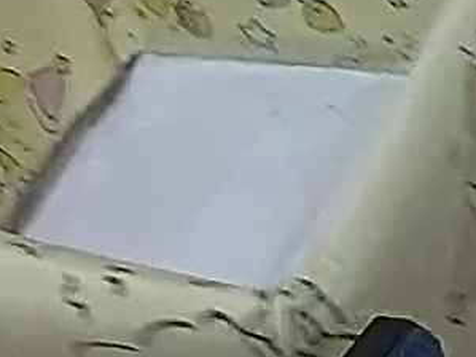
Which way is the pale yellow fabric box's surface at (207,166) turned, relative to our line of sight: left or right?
left
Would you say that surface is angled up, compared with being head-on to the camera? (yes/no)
yes
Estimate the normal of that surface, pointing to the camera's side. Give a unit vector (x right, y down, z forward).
[-0.42, -0.64, -0.65]
